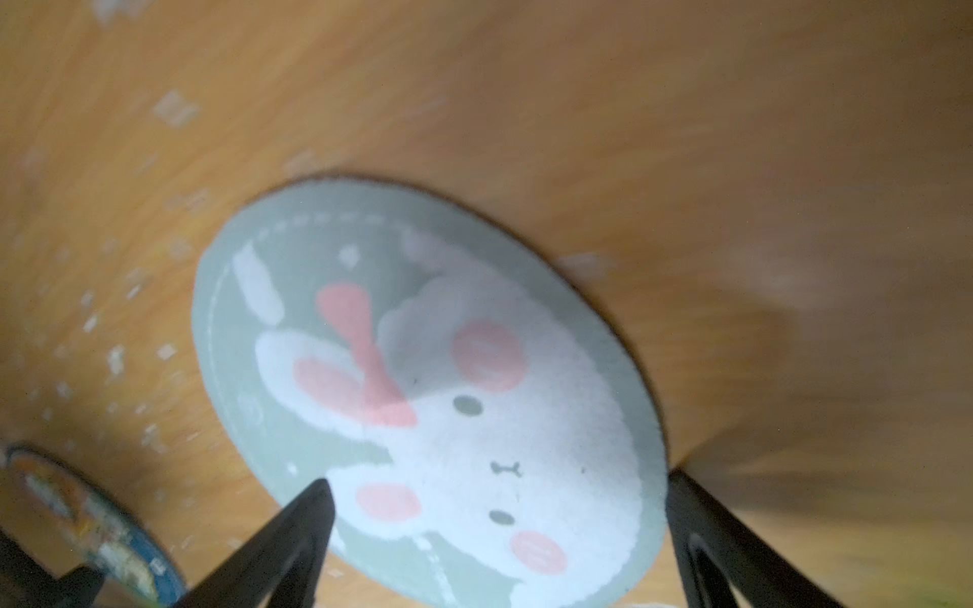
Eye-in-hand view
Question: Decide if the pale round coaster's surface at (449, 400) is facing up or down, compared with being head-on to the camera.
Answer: Down

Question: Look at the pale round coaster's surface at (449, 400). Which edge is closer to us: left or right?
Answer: The right edge

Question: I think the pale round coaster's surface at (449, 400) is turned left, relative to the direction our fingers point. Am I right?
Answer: Yes

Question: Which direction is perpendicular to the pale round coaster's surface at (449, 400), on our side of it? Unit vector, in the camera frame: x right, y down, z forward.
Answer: x=-0.29, y=0.41, z=-0.86

